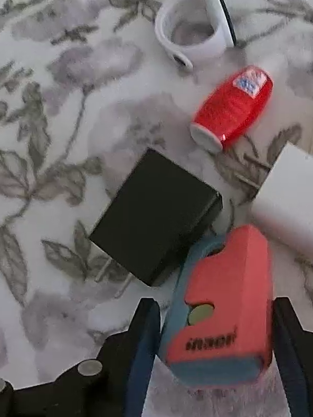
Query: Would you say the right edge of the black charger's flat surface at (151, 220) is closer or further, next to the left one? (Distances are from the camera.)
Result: Closer
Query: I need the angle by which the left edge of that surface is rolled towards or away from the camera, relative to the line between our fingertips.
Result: 6 degrees away
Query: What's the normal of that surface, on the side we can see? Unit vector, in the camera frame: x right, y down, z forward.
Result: x=-0.26, y=-0.19, z=-0.95
